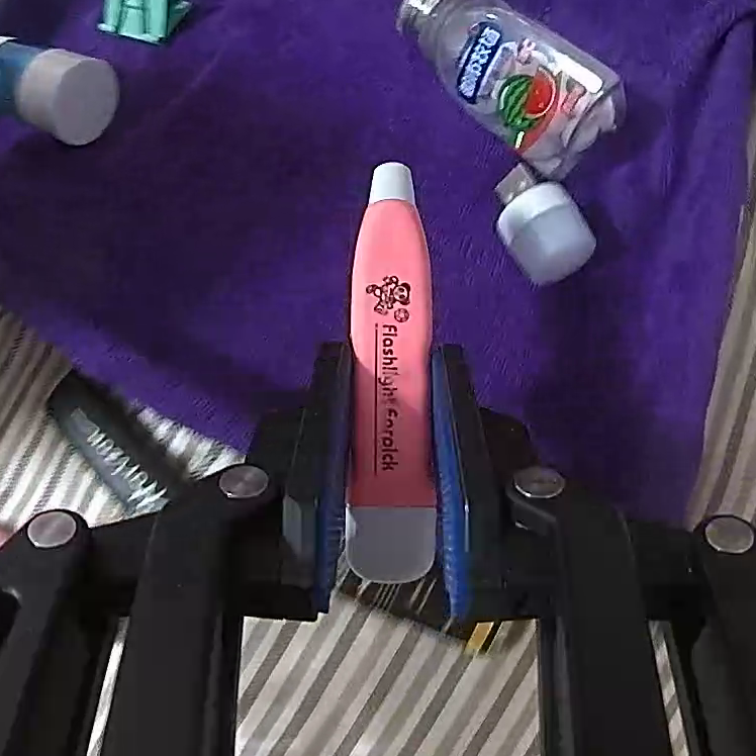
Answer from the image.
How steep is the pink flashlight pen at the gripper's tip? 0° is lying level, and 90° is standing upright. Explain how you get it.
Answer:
Ends: lower [392, 582]; upper [391, 163]
Axis, upper to lower (right, down, forward): (-0.01, 0.97, -0.26)
Up: (-0.15, -0.23, -0.96)
Result: 2 degrees
